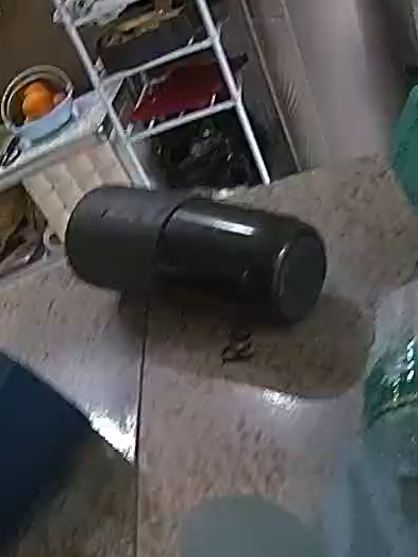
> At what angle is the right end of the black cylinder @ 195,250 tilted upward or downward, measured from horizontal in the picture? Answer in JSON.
{"direction": "down", "degrees": 14}
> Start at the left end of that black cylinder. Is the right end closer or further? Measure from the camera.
closer
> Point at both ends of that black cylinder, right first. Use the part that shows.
322,284 and 67,222
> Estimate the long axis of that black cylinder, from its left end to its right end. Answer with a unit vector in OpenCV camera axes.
x=0.80, y=0.23, z=-0.55
